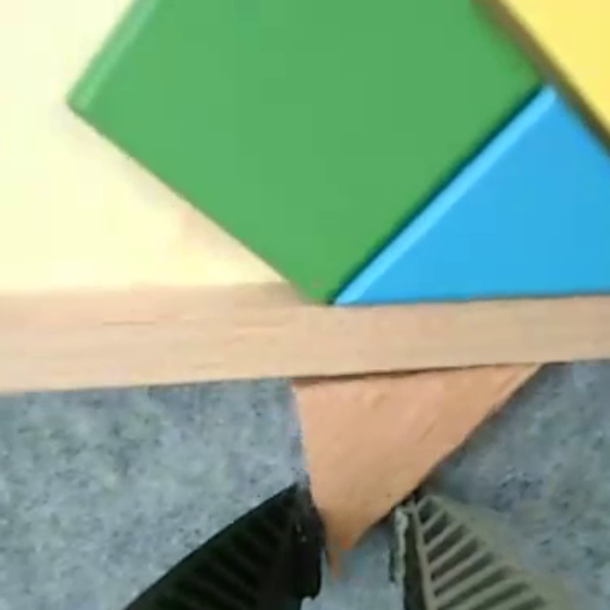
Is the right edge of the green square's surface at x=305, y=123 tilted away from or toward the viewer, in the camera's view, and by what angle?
1 degree toward the viewer
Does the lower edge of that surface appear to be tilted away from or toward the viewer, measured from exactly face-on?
away from the viewer
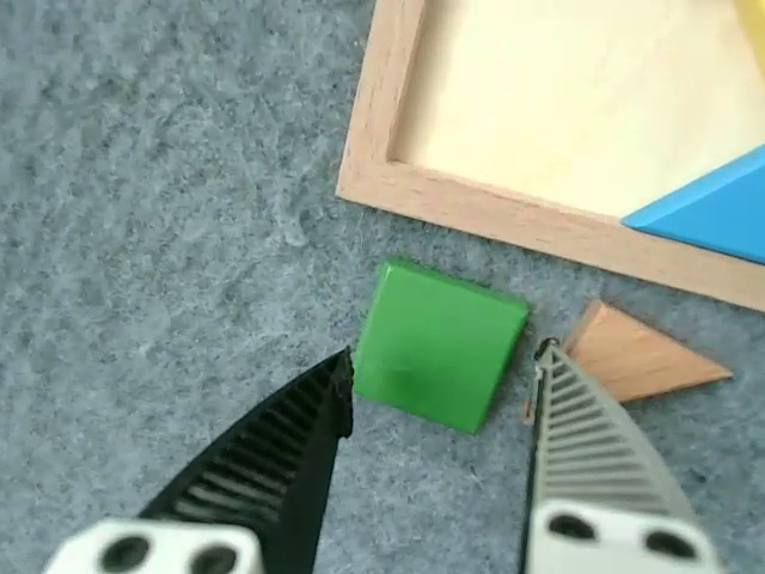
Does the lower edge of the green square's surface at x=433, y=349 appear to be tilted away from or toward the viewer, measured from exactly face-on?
away from the viewer
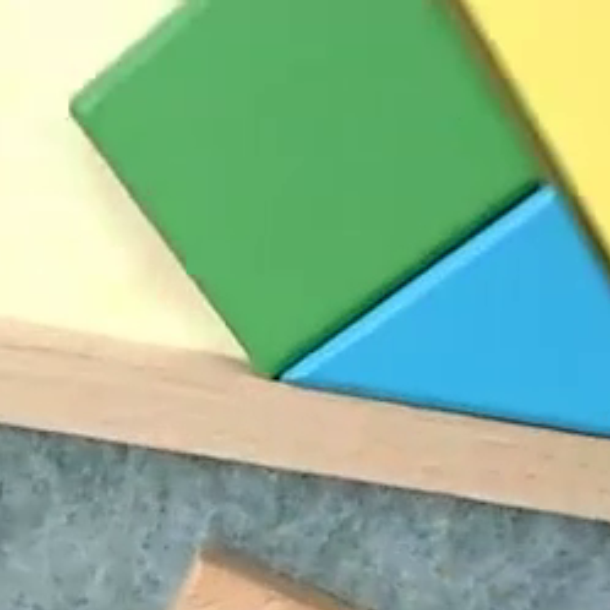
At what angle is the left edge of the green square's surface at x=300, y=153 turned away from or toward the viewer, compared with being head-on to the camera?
0 degrees
